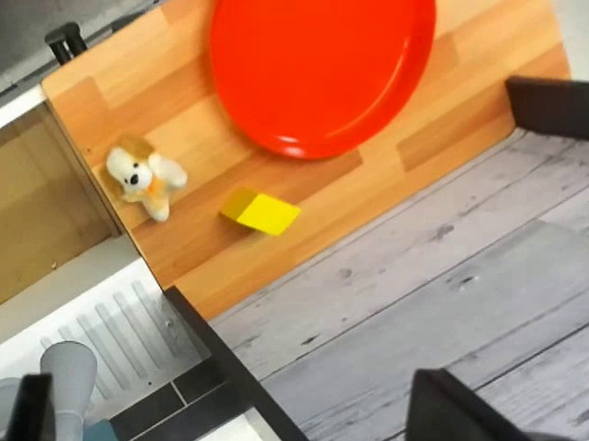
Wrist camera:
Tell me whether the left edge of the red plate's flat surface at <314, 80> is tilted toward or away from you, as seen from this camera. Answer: Toward me
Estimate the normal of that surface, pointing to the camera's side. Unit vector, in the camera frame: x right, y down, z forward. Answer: (0.41, 0.21, -0.89)
